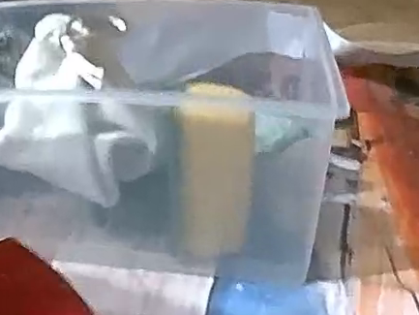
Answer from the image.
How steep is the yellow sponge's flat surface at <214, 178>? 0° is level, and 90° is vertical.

86°.

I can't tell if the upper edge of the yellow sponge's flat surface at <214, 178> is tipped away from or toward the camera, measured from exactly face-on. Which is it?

Toward.

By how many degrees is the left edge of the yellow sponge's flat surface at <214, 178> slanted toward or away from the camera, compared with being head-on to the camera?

Away by 6°.

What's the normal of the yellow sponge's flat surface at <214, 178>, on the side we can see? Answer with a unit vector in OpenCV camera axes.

(-0.09, 0.49, -0.87)

